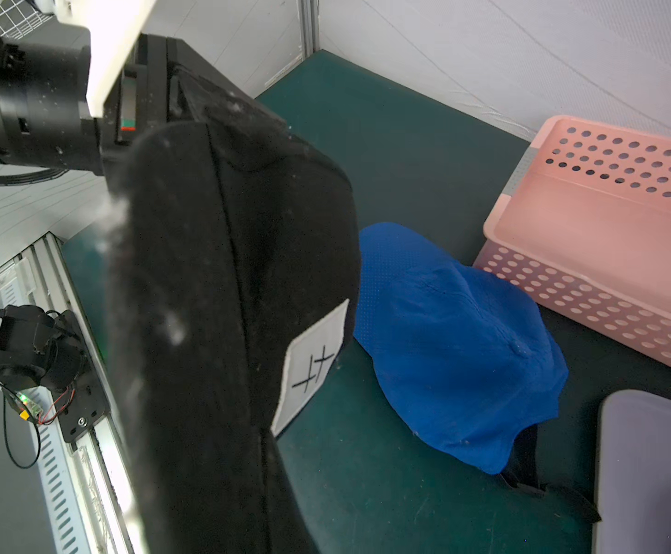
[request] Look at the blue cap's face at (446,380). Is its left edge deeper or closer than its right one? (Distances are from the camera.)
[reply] deeper
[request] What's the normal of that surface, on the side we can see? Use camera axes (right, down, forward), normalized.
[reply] x=-0.55, y=-0.10, z=-0.83
